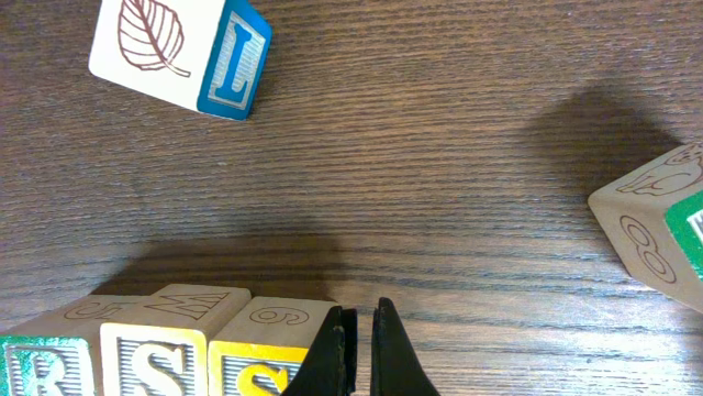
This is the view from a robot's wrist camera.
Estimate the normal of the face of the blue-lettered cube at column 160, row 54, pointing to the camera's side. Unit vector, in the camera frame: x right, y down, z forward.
[-0.14, 0.10, -0.98]
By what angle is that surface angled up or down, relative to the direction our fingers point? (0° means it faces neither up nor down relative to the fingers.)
Up by 20 degrees
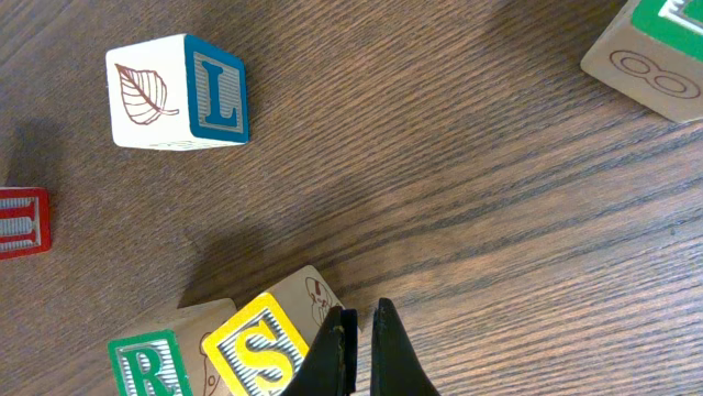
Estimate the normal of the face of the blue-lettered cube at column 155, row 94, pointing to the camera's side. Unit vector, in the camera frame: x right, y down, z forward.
[-0.31, 0.07, -0.95]
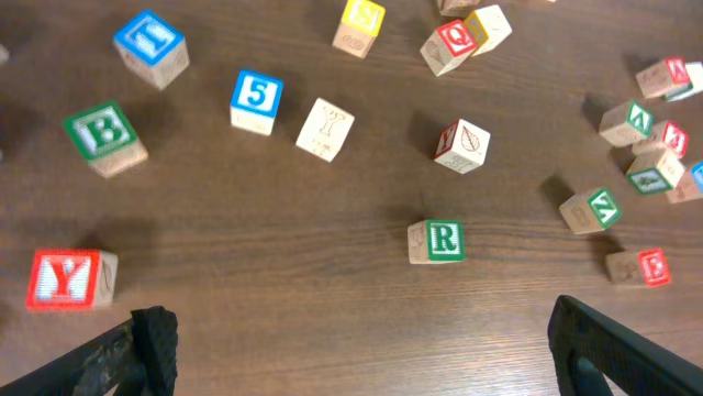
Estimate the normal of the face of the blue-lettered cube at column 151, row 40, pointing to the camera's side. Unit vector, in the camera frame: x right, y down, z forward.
[0.27, -0.22, -0.94]
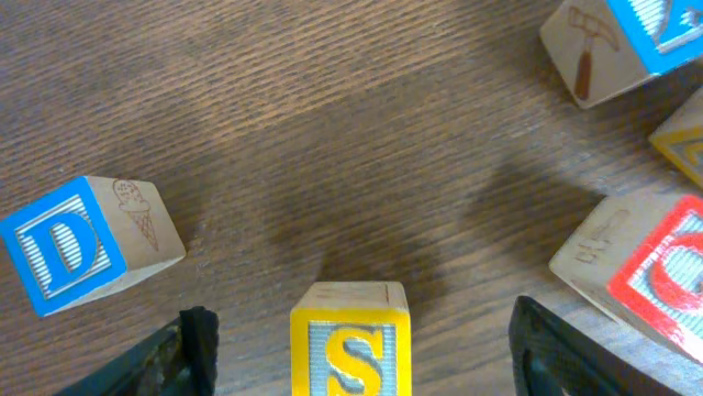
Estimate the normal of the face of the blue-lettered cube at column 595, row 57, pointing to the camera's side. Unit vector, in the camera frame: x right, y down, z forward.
[-0.87, 0.47, 0.11]
